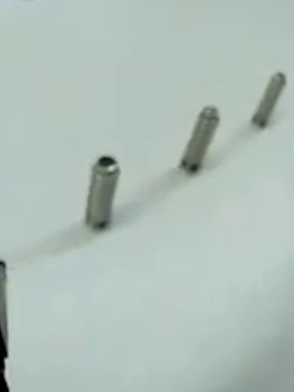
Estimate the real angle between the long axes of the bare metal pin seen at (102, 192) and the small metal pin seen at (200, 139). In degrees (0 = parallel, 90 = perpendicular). 2°
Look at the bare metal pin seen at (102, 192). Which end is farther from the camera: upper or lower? lower
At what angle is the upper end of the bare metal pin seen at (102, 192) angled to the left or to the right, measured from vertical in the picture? 10° right
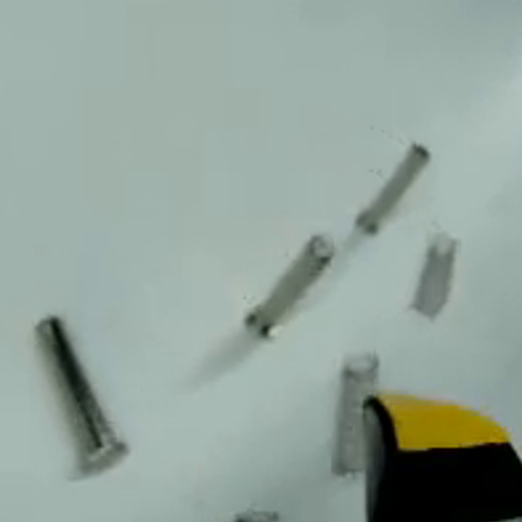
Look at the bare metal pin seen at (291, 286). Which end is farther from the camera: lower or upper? lower
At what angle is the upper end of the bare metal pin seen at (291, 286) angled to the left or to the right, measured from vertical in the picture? 40° right
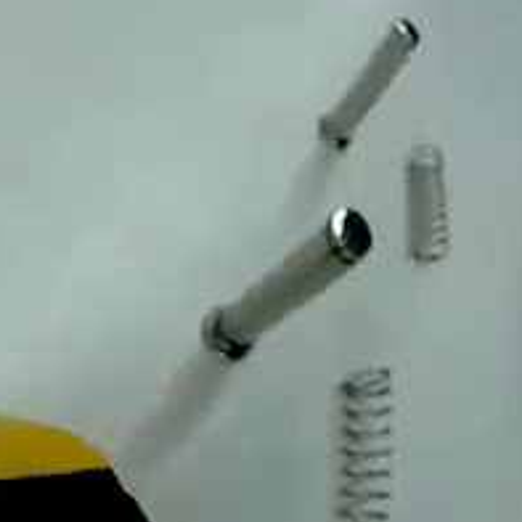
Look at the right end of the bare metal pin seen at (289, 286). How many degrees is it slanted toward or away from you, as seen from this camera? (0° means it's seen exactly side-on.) 47° toward
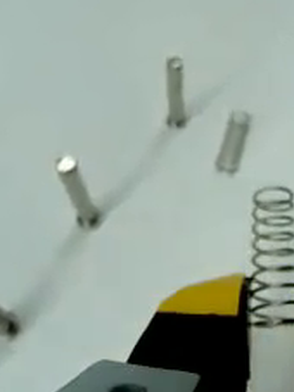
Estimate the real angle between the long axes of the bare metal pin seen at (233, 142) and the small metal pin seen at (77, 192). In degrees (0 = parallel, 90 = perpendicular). 80°
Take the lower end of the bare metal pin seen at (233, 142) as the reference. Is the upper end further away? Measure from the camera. yes
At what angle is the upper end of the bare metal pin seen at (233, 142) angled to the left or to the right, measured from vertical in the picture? 16° right
